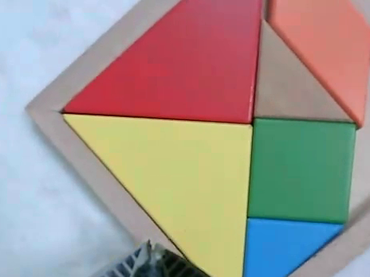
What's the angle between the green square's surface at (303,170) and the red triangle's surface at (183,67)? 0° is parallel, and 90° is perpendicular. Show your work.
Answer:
Normal (right, down, forward): [0.00, -0.05, -1.00]
Other normal: [-0.02, -0.09, -1.00]
Result: 3 degrees
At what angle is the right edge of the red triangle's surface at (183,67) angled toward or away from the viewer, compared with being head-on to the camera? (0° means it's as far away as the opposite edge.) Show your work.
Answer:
Normal (right, down, forward): [-0.02, -0.09, -1.00]
Result: 2 degrees toward
